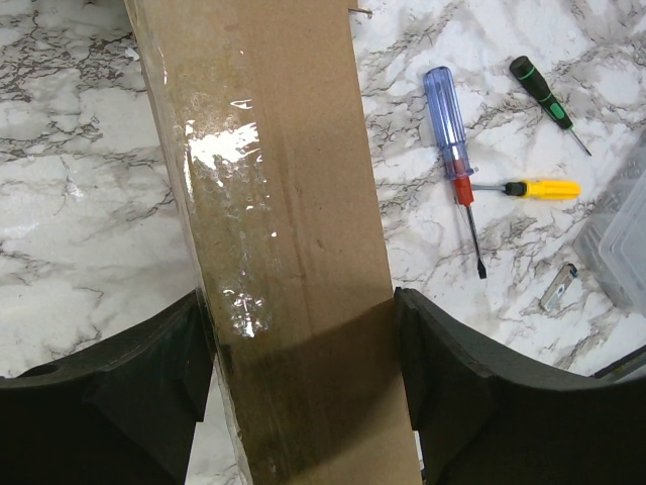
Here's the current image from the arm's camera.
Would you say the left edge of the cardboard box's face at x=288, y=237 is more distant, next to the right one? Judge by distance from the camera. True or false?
False

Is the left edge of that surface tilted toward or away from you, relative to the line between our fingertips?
Toward

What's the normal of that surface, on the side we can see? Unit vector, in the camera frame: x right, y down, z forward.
x=0.35, y=0.06, z=-0.94

